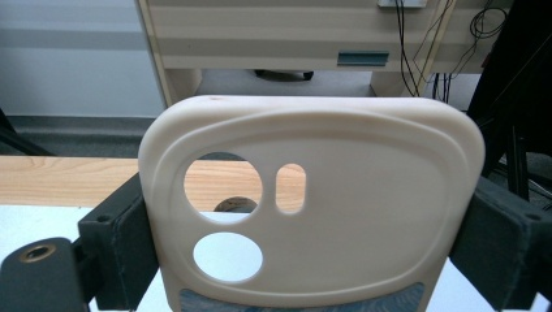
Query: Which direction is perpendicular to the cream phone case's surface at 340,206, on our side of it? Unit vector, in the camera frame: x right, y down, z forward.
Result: (0.02, 0.38, -0.92)
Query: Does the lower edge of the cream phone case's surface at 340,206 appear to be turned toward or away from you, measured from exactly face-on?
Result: Away from me.
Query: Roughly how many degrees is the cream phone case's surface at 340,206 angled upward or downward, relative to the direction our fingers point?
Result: 5° downward.
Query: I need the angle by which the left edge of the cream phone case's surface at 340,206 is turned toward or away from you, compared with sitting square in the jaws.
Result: 1° toward me.
